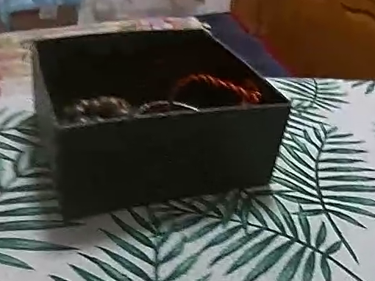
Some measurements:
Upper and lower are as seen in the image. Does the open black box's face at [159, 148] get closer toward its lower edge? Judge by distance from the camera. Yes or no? no
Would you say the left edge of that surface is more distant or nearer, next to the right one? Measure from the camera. nearer
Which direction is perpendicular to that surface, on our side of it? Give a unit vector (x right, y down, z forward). (0.37, 0.54, -0.75)
